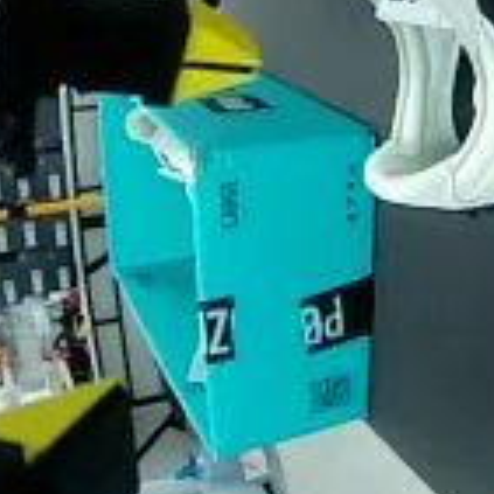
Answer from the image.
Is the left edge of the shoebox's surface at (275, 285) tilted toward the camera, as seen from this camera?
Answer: yes
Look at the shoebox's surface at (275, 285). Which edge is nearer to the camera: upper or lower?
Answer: the upper edge
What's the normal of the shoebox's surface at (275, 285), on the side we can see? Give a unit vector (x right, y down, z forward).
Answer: x=0.38, y=0.37, z=-0.85
